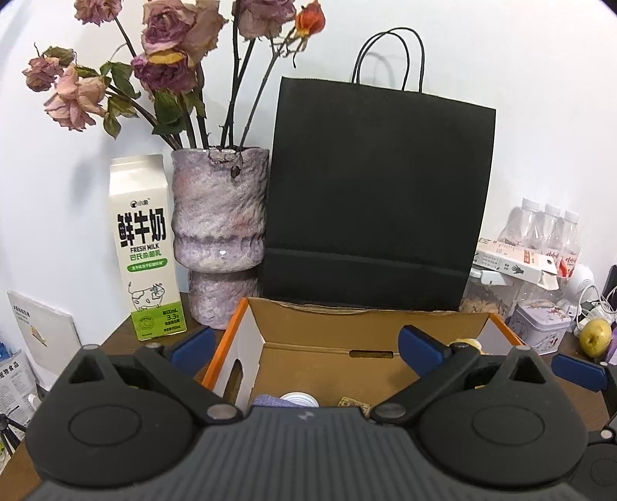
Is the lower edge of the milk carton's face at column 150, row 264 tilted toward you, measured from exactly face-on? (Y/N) N
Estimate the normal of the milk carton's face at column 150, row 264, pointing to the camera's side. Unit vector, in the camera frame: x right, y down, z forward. (0.55, 0.31, -0.77)
